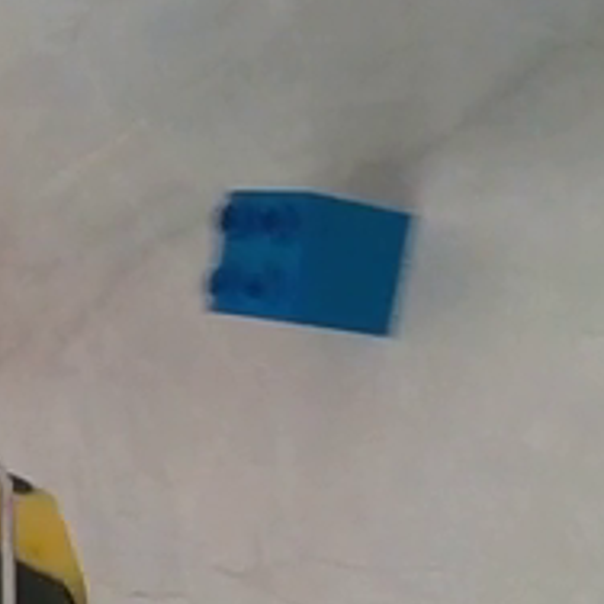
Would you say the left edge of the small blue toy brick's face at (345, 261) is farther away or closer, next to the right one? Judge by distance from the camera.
Closer.

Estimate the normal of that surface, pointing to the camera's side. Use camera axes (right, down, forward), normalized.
x=0.68, y=0.11, z=-0.73

